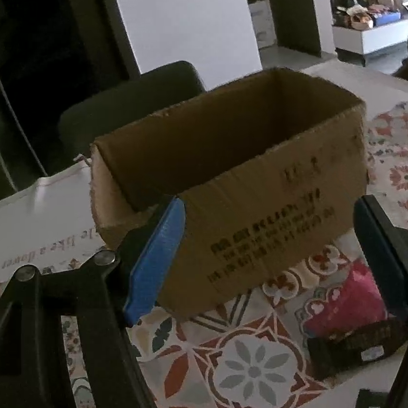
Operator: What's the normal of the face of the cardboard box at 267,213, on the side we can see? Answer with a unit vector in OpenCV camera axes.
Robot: (0.31, 0.59, -0.74)
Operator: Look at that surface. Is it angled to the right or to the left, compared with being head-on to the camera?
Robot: Right.
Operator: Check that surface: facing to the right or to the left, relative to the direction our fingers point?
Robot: Right.
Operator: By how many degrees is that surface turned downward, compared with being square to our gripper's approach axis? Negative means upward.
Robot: 10
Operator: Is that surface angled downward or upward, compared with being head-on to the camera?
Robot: Down.
